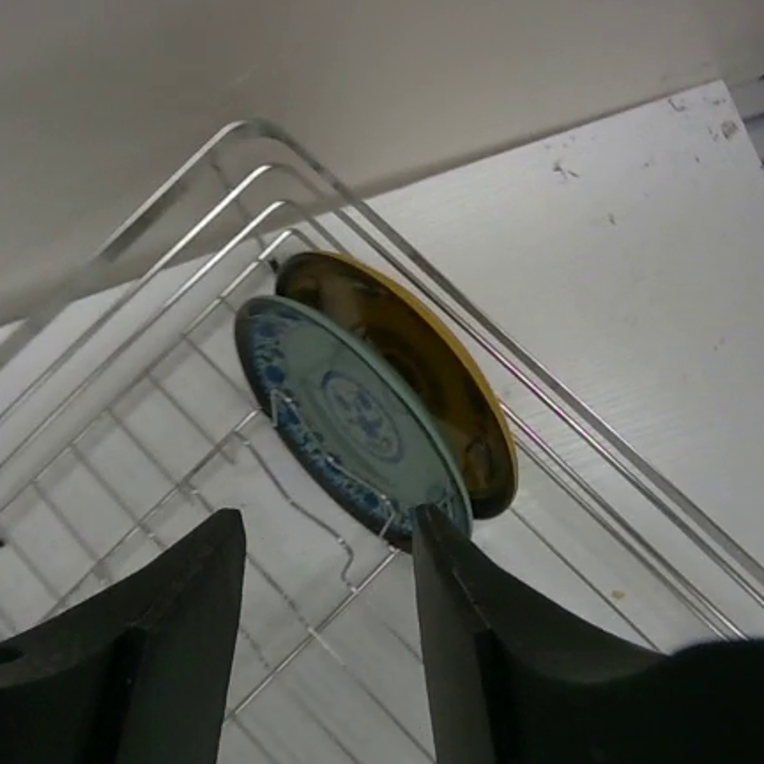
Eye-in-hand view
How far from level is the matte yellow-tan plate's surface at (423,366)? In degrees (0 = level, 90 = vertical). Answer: 65°
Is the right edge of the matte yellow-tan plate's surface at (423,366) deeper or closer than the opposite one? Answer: Closer
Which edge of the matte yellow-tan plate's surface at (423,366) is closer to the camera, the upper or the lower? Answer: Upper
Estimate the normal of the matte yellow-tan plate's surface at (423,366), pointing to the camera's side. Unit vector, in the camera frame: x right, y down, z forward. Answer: (-0.68, 0.53, -0.50)
